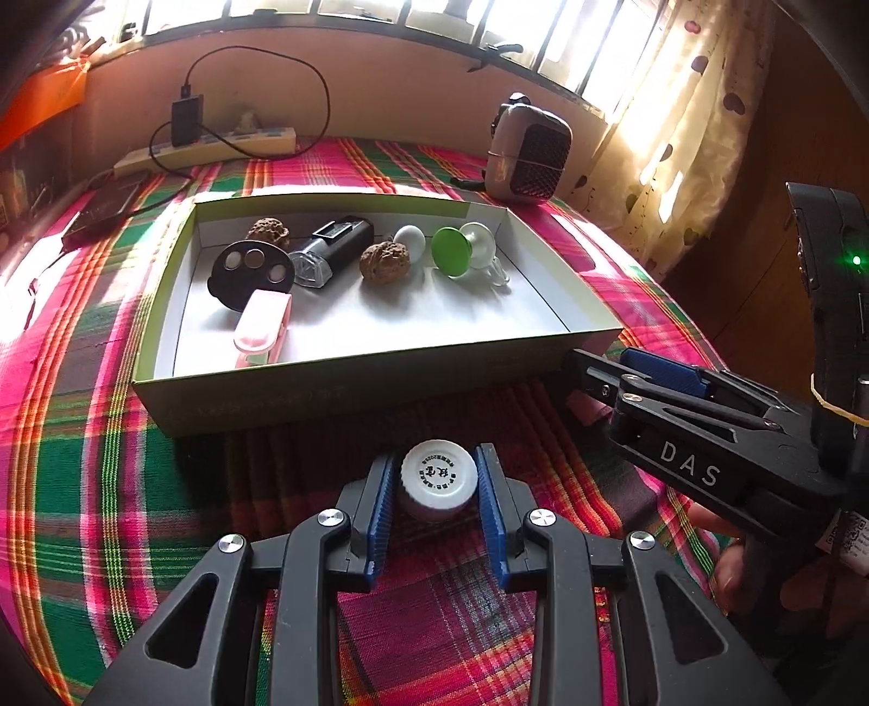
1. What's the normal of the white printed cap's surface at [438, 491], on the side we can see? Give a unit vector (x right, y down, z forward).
[0.11, -0.63, -0.77]
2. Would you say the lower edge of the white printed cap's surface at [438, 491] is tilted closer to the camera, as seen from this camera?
Yes.
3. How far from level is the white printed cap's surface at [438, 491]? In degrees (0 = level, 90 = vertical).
10°.
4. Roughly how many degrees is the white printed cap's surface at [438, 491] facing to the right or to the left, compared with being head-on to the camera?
Right by 7°.
